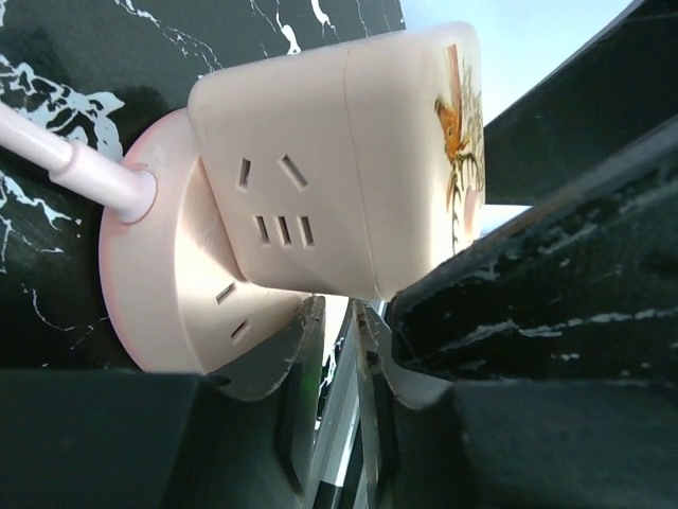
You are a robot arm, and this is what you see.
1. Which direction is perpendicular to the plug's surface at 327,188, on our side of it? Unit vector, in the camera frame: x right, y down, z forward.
x=-0.43, y=0.47, z=-0.77
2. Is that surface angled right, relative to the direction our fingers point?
no
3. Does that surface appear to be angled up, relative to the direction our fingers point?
yes
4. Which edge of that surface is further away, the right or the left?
the left edge
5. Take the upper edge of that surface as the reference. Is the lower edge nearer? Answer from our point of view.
no
